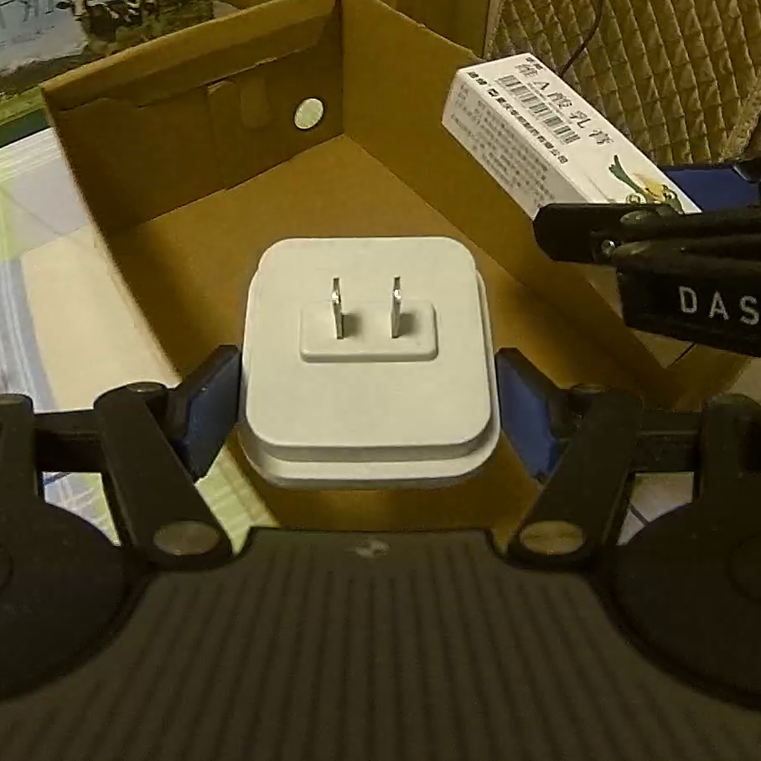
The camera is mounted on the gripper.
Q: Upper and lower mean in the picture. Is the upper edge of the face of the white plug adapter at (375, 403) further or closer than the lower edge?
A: Further.
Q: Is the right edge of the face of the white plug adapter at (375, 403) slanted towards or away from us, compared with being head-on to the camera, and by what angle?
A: 0°.
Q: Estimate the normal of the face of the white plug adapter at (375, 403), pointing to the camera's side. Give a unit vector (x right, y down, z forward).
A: [0.00, -0.37, -0.93]
